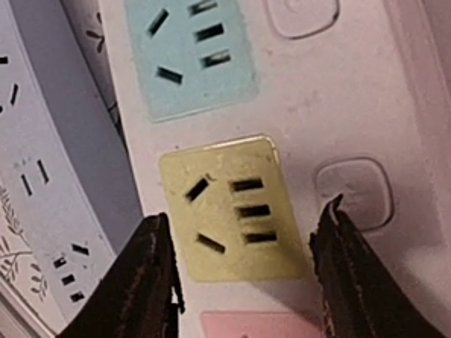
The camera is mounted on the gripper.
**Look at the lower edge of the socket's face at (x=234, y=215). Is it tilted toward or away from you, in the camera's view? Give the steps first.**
Normal (right, down, forward): x=-0.56, y=0.21, z=-0.80
Result: away from me

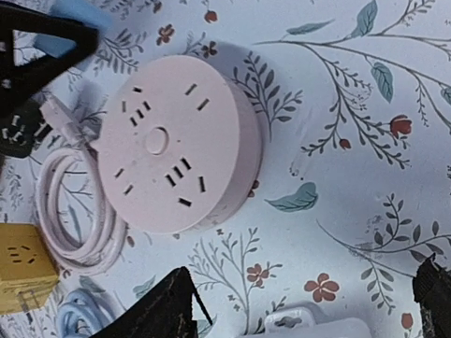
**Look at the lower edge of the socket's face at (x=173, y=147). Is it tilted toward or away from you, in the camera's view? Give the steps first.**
Normal (right, down, forward): x=-0.45, y=-0.09, z=-0.89
Result: toward me

